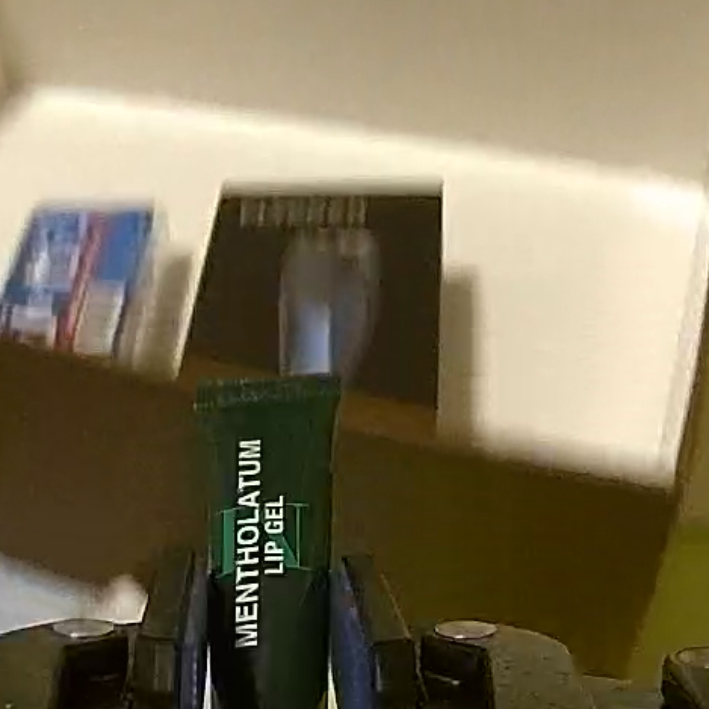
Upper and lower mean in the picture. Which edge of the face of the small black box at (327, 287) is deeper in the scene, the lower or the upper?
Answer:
upper
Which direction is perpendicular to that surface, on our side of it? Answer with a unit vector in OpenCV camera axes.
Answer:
(-0.05, -0.68, -0.73)
